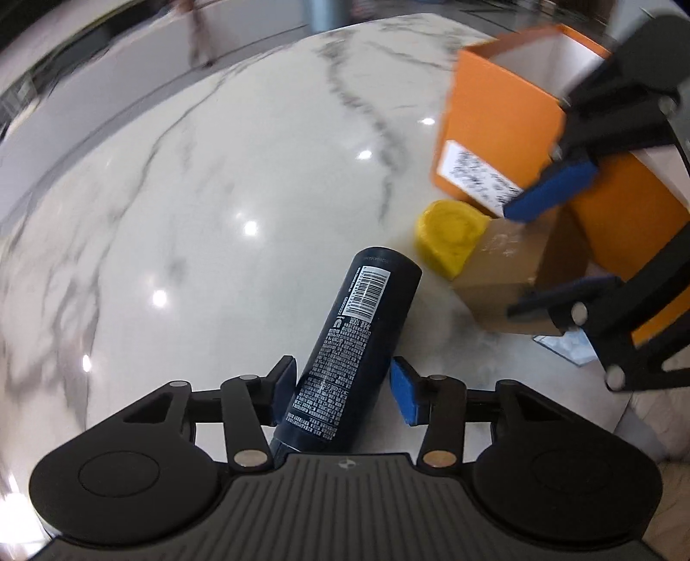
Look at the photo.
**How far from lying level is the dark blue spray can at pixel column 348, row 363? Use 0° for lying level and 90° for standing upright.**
2°

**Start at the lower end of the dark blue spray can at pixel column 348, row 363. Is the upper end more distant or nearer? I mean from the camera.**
More distant

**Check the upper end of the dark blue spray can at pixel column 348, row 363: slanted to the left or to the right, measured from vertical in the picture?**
Right

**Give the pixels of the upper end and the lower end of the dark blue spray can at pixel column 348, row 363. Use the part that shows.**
column 397, row 251 and column 295, row 473

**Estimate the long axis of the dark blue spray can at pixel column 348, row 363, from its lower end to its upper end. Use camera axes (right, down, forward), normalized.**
x=0.41, y=-0.84, z=0.36

